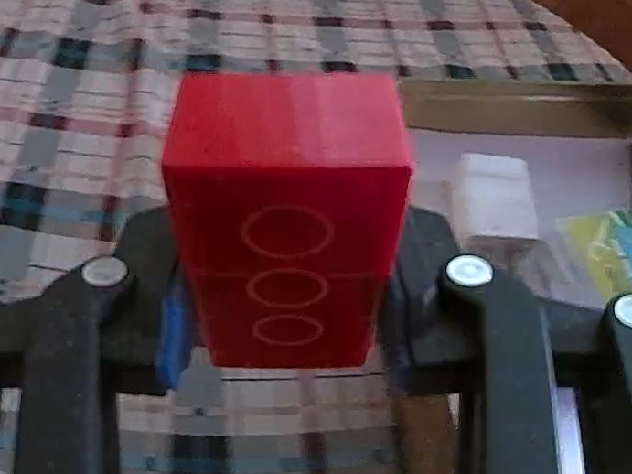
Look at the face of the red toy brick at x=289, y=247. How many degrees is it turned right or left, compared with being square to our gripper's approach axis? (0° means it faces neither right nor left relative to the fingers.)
Left by 2°.
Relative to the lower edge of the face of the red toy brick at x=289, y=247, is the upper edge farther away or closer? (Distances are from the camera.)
Closer.
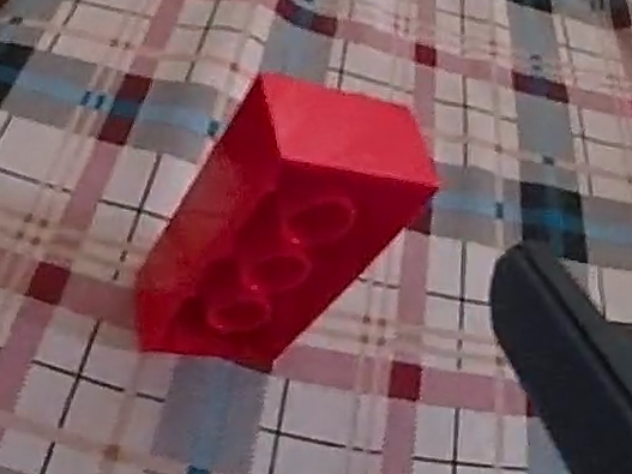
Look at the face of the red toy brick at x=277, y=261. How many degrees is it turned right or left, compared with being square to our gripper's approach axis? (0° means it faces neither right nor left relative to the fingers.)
Right by 3°.
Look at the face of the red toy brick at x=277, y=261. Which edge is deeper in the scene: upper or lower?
Lower.
